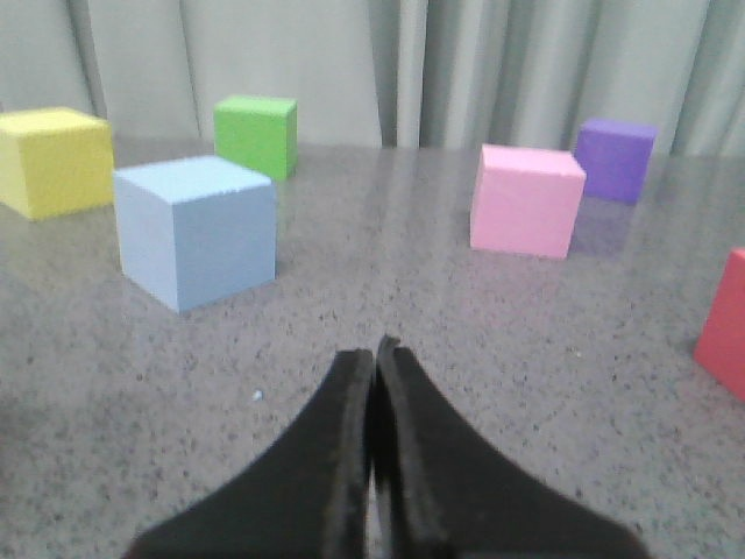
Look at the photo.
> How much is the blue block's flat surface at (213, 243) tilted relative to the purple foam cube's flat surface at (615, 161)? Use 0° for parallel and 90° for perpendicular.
74 deg
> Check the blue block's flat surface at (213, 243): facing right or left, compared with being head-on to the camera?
right
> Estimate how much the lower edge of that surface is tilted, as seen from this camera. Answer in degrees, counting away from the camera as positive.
23
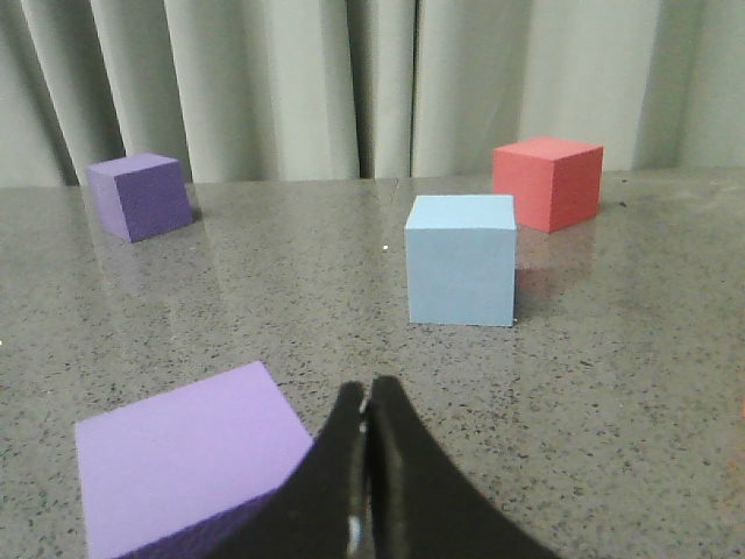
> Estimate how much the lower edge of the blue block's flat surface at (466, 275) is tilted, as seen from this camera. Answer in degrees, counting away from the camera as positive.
24
